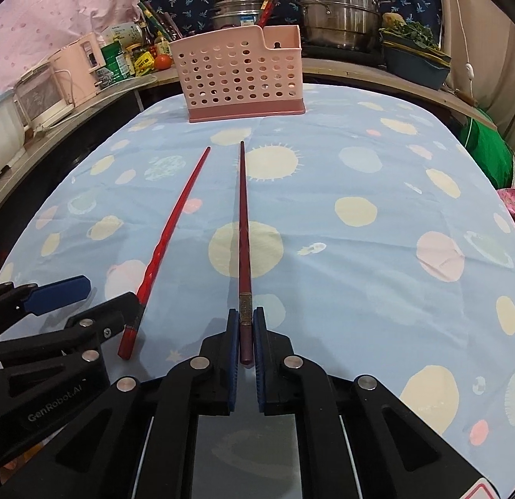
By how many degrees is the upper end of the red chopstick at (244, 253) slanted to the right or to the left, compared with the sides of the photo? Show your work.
Ends: upper (242, 141); lower (246, 366)
Result: 1° left
